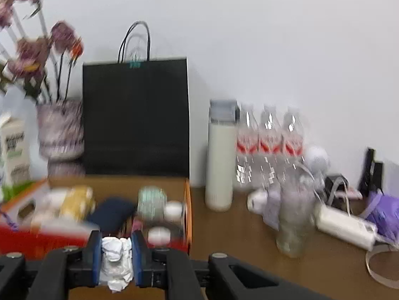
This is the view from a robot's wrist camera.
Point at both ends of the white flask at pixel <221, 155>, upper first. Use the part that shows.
<225, 99> and <215, 211>

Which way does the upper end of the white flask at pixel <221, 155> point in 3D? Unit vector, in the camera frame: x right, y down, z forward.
x=0.07, y=-0.96, z=-0.26

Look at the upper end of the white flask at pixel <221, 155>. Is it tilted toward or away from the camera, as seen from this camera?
toward

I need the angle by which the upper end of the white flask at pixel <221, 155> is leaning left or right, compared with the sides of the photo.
right by 5 degrees

